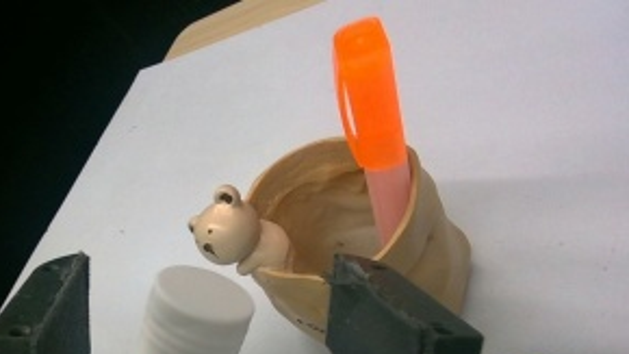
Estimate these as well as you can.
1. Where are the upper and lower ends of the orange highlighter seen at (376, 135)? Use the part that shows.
(351, 23) and (399, 241)
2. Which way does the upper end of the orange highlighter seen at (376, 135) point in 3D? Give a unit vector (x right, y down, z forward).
x=-0.27, y=-0.77, z=-0.58
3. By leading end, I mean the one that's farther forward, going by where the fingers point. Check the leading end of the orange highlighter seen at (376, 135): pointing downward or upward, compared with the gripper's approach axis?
down
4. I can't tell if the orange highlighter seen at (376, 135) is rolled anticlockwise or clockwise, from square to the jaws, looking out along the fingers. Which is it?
anticlockwise
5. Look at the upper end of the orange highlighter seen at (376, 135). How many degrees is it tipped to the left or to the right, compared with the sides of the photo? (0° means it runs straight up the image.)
left by 12°
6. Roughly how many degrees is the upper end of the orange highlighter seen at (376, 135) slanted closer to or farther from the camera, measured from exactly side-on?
closer by 35°
